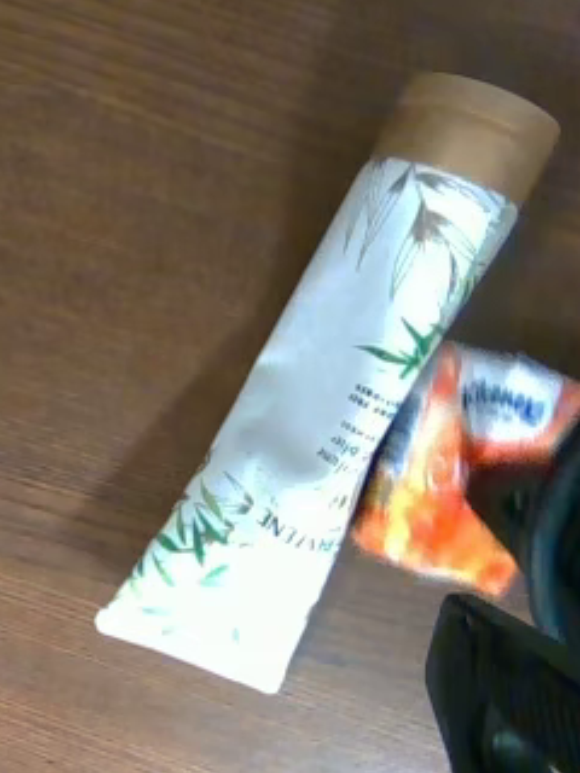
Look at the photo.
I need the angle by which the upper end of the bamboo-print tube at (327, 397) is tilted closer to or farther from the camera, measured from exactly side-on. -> 5 deg closer.
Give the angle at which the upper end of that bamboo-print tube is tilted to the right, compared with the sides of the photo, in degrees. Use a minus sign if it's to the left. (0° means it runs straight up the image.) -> 27
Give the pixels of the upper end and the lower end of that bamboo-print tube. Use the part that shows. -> (487, 85) and (179, 681)
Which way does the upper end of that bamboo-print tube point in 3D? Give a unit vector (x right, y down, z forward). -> [0.44, -0.90, -0.09]
